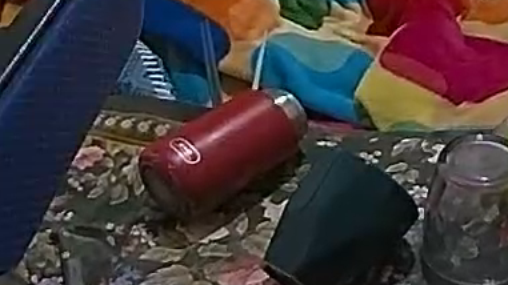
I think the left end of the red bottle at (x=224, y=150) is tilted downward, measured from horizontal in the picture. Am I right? Yes
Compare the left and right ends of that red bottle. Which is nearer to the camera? The left end
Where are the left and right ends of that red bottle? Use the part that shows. (x=147, y=194) and (x=300, y=105)
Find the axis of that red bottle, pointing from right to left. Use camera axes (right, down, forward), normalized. [-0.73, 0.47, -0.50]
